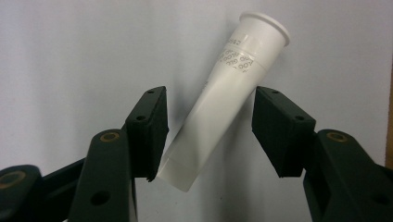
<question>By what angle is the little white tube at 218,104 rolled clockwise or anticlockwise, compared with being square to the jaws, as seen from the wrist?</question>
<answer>30 deg clockwise.</answer>
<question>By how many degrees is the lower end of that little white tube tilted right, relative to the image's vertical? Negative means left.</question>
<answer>-31</answer>
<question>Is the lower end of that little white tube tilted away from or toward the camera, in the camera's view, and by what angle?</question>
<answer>5 deg away.</answer>
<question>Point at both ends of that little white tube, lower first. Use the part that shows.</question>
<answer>170,184 and 270,17</answer>
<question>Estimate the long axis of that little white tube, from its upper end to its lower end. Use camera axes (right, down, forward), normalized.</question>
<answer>(-0.50, 0.85, 0.15)</answer>
